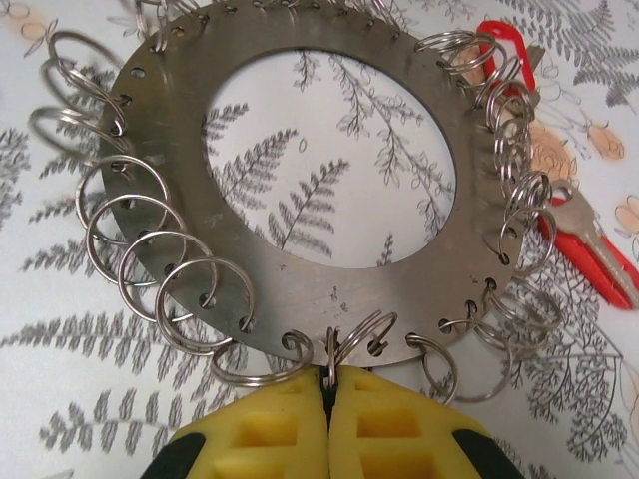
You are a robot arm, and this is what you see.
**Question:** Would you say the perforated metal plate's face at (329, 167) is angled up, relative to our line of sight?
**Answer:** Yes

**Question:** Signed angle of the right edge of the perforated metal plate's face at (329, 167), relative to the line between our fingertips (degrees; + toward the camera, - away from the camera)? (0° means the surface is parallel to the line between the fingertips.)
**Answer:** -15

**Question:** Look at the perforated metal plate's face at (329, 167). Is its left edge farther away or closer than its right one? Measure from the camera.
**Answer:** Closer

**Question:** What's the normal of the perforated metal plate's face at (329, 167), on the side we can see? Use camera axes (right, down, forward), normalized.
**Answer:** (0.25, -0.39, -0.89)

